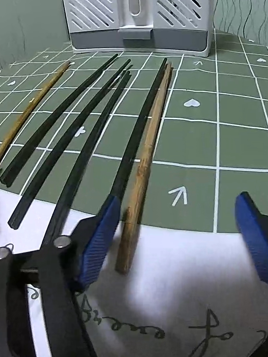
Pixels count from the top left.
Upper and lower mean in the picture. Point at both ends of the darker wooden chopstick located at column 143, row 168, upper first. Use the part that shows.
column 169, row 62 and column 122, row 274
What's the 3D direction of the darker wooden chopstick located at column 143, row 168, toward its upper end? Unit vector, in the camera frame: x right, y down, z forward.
(0.20, -0.82, 0.54)
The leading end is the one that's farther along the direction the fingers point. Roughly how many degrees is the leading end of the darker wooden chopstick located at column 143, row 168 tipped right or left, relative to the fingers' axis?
Right by 6 deg.
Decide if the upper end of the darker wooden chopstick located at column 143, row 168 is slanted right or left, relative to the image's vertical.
Right.
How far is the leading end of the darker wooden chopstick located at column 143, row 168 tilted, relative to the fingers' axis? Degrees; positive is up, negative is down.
32
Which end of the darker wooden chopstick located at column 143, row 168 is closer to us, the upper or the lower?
Lower.
